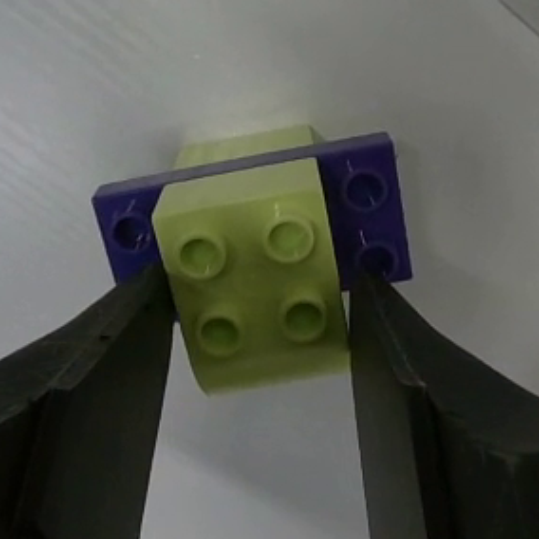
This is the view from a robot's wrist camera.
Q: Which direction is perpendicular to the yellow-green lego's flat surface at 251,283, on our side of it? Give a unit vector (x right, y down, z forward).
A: (0.01, 0.43, -0.90)
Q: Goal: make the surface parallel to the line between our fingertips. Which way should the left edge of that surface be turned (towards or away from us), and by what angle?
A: turn it away from us by 2°
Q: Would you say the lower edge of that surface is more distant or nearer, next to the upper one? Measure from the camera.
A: more distant
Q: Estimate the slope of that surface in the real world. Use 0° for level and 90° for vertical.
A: 1°
